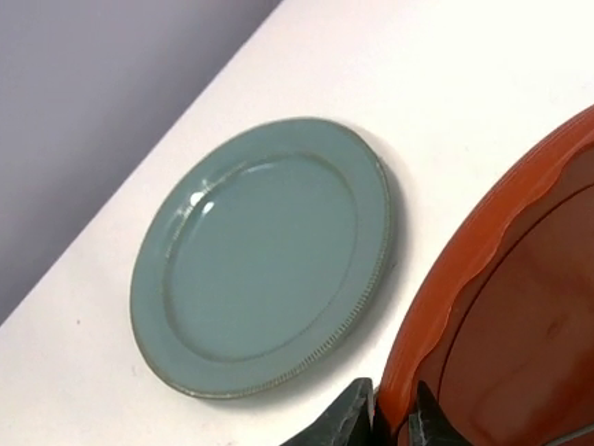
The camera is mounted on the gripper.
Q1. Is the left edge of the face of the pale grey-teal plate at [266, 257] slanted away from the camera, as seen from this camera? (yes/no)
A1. Yes

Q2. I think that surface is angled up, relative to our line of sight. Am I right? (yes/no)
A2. Yes

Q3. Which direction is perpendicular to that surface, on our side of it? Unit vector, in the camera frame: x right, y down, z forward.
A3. x=-0.53, y=-0.48, z=-0.70

